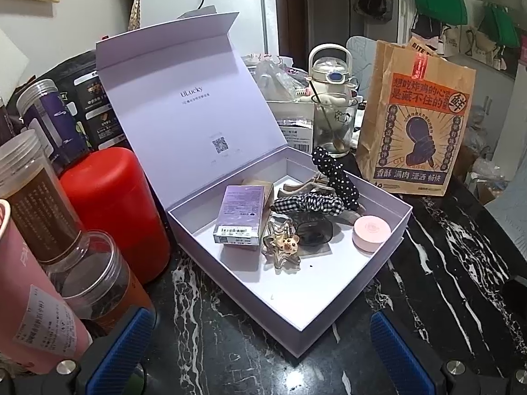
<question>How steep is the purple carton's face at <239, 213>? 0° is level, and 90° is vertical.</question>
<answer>3 degrees.</answer>
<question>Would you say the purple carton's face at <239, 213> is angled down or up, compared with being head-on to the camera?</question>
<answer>Up.</answer>
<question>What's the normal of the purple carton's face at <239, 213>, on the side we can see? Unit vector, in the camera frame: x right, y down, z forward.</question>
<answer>x=-0.03, y=-0.76, z=-0.65</answer>
